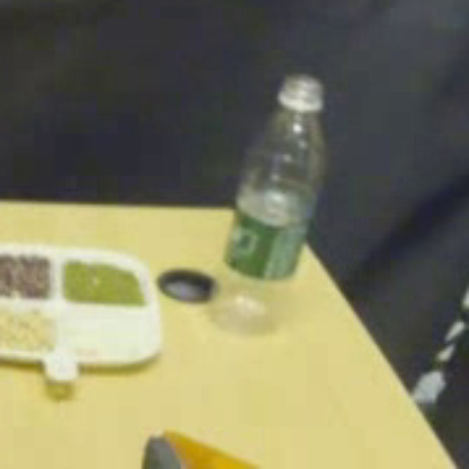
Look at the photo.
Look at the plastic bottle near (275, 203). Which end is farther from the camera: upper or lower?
The lower end.
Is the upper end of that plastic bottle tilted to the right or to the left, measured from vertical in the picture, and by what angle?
To the right by 14 deg.
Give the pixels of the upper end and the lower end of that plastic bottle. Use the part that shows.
(304, 74) and (239, 330)
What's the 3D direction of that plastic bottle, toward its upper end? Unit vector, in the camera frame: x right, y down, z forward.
x=0.20, y=-0.90, z=-0.39
